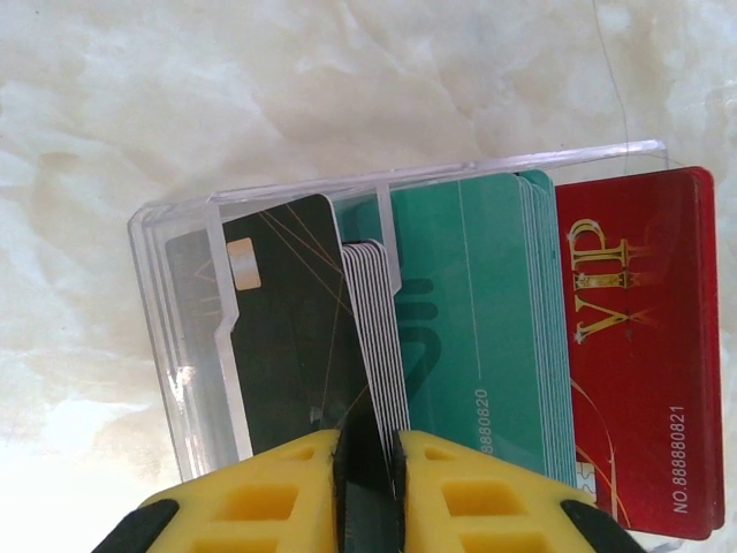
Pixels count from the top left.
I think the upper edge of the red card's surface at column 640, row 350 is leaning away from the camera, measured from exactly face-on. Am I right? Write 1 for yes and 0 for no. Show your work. Normal (right, down, forward): x=-0.28, y=0.10, z=-0.95
Result: 0
